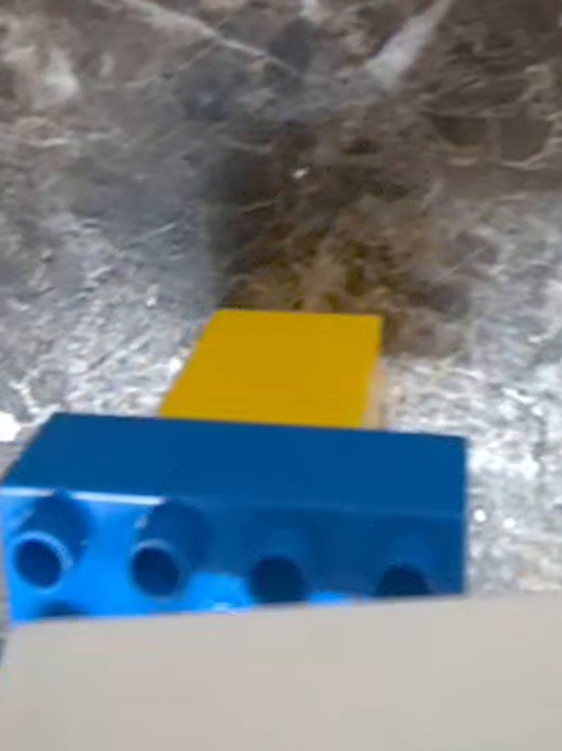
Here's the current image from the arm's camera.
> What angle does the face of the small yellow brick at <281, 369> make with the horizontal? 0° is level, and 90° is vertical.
88°
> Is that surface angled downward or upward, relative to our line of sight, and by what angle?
61° up
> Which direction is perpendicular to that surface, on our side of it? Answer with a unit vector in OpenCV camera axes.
(0.00, -0.88, -0.48)
